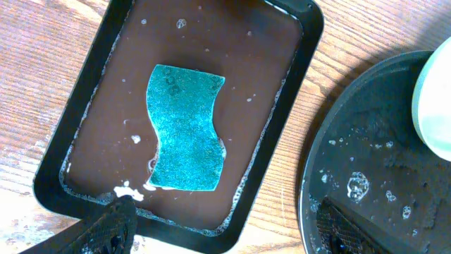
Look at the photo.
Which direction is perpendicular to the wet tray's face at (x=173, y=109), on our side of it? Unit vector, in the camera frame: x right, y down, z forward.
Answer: x=0.21, y=0.06, z=-0.98
